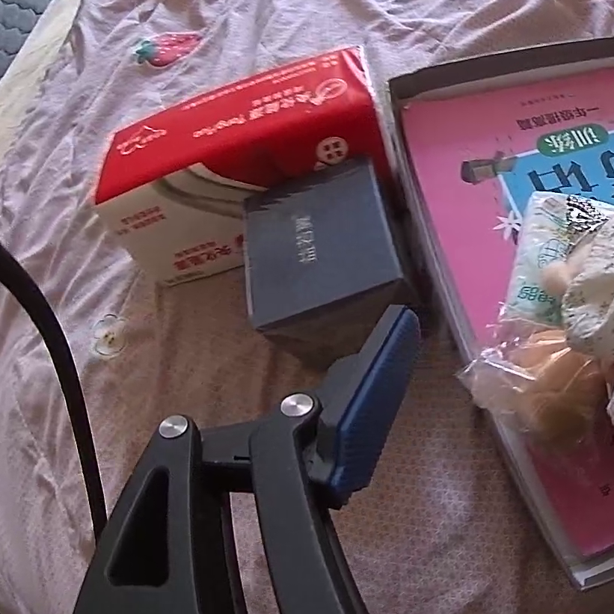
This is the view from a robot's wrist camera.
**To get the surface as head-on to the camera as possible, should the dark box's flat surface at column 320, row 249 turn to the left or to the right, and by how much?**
Turn it right by 26°.

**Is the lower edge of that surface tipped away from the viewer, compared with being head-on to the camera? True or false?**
False.

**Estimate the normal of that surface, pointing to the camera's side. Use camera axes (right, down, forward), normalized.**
(-0.42, -0.37, -0.83)

